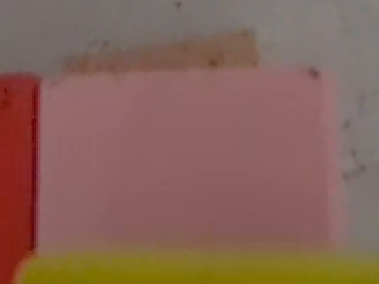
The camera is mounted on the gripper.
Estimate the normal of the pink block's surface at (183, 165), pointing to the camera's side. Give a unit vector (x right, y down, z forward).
[-0.06, -0.07, -1.00]
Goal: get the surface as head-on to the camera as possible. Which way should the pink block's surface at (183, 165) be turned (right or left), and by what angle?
Turn it right by 4°.
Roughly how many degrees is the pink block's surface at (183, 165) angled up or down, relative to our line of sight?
Up by 3°.
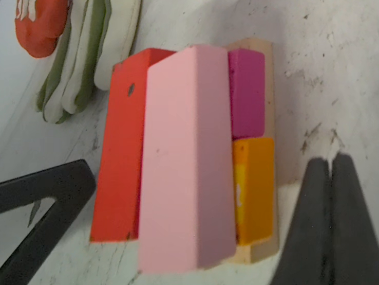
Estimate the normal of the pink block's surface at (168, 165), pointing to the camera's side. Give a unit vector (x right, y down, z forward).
[-0.79, -0.01, -0.62]
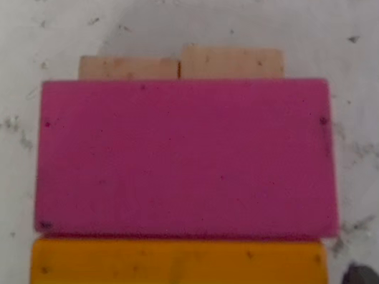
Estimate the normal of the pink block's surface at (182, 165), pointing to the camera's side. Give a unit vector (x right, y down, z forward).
[-0.03, 0.03, -1.00]
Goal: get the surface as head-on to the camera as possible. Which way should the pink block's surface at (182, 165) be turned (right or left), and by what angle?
Turn it right by 3°.
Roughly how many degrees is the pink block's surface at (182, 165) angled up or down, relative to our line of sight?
Down by 4°.
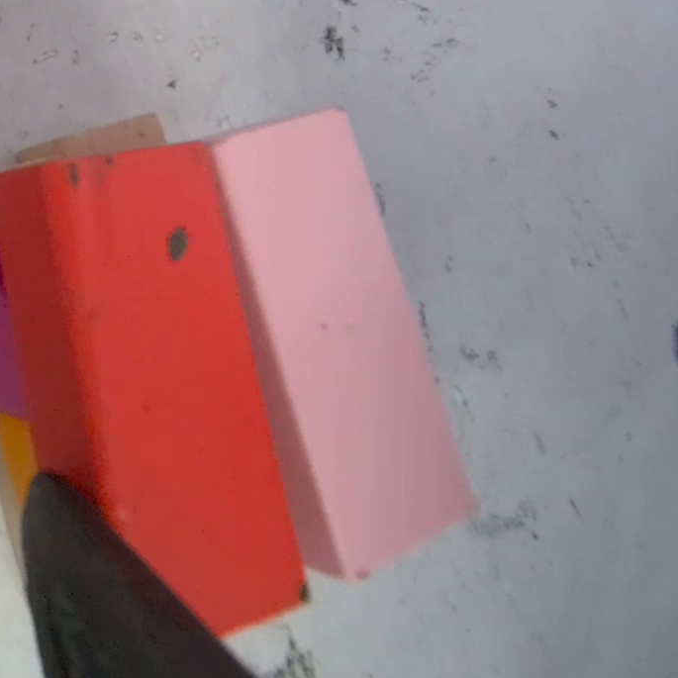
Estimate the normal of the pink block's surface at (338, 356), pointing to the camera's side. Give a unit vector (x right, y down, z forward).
[0.82, -0.01, -0.58]
